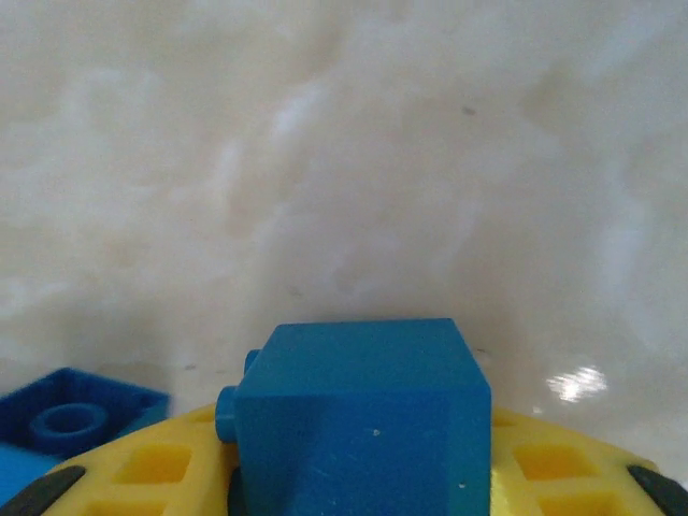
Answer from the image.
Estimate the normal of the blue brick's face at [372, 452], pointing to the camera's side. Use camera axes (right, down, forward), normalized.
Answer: [-0.02, 0.09, -1.00]
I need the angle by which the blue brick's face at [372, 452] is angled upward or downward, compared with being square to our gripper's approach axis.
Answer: Upward by 20 degrees
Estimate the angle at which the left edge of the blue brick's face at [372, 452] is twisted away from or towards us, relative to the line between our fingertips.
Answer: Away from us by 1 degree
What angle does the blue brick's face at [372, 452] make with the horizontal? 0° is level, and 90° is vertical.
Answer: 7 degrees
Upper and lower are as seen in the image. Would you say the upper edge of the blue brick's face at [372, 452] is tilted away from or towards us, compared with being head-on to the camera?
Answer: Towards us
